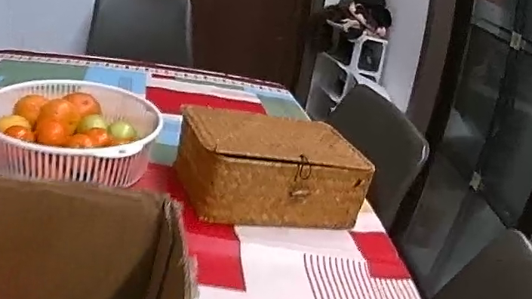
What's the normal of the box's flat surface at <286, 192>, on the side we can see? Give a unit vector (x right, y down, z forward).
(0.37, 0.41, -0.83)
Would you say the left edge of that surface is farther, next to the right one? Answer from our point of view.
no
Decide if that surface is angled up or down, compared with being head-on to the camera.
down
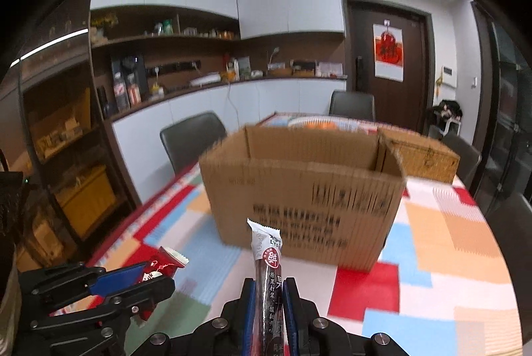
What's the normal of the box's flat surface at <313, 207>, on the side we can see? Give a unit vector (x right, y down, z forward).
(-0.33, 0.51, -0.80)
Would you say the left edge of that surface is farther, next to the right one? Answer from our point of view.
yes
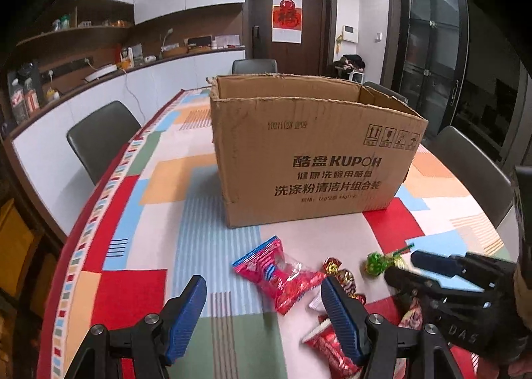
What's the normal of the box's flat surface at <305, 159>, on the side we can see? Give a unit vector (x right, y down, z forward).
(0.17, 0.65, -0.74)
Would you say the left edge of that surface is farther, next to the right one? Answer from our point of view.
no
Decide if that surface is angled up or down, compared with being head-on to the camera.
down
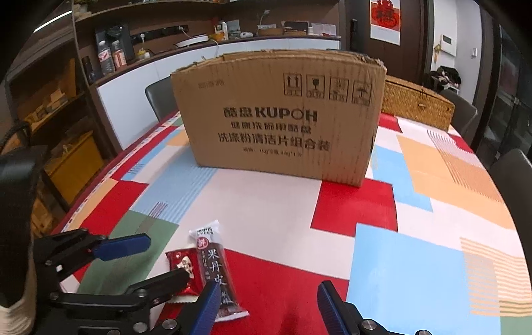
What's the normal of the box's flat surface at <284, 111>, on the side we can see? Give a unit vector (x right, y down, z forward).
(-0.30, 0.61, -0.74)
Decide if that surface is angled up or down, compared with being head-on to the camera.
down
